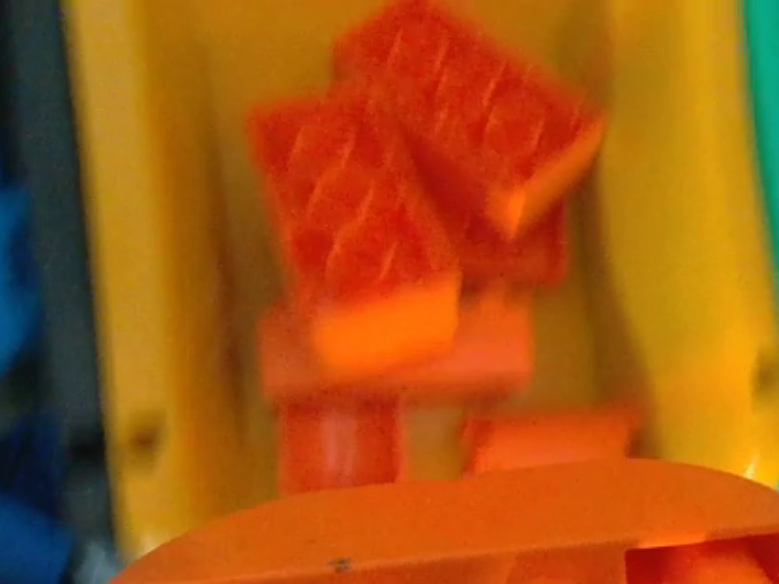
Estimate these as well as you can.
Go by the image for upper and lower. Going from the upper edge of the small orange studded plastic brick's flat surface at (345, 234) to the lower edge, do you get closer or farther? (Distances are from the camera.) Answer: closer
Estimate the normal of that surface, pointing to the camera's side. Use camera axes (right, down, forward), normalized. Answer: (0.02, -0.62, -0.78)
